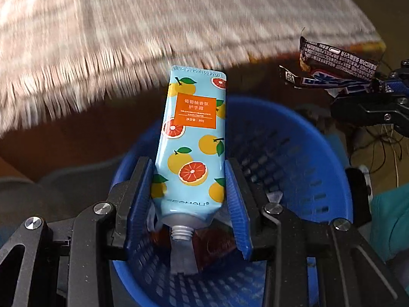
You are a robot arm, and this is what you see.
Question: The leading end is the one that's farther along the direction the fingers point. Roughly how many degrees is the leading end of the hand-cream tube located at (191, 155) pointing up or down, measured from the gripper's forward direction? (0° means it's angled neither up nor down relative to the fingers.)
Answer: 40° up.

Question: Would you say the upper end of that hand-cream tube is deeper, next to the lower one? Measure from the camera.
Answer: Yes.

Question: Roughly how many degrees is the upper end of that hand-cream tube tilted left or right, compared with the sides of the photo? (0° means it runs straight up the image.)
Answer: 5° right.

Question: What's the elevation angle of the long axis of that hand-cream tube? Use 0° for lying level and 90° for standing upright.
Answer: 5°.

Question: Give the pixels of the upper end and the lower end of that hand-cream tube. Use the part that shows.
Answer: (198, 67) and (182, 242)

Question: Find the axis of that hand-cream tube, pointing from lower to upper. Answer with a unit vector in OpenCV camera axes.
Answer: (0.05, -0.92, 0.40)

